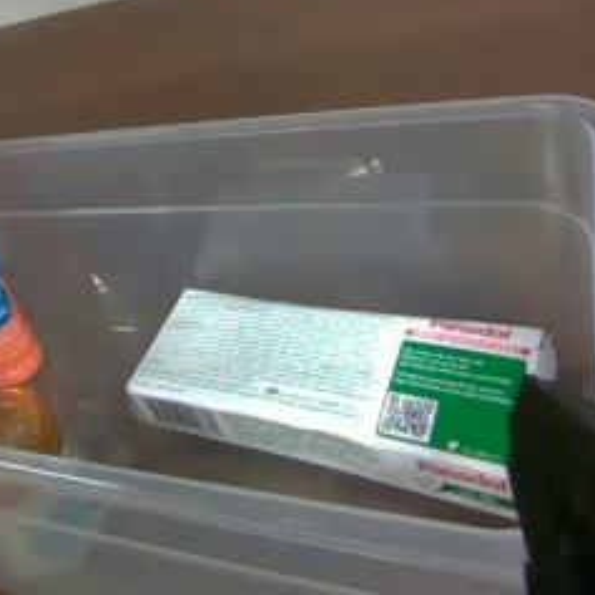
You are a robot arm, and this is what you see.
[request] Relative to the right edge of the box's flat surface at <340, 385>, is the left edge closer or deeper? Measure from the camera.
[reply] Deeper
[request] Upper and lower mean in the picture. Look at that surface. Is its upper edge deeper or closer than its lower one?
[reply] Deeper
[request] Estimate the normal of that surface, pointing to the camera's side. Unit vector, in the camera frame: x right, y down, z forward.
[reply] [-0.26, -0.67, -0.70]
